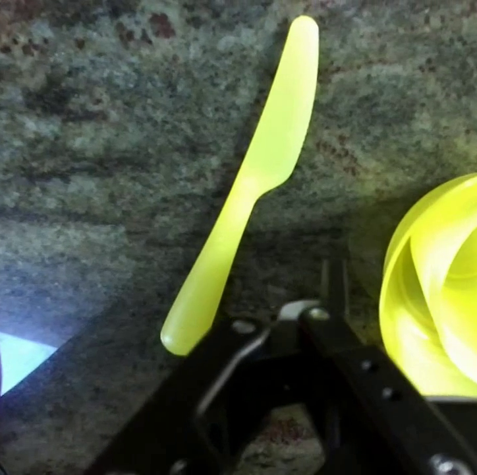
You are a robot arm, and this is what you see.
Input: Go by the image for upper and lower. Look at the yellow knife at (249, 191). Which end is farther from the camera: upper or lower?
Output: lower
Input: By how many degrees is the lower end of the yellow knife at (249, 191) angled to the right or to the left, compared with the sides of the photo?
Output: left by 25°
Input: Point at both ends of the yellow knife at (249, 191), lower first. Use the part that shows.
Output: (173, 353) and (326, 26)
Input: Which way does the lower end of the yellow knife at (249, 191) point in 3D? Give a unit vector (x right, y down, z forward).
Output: (-0.40, 0.86, 0.30)
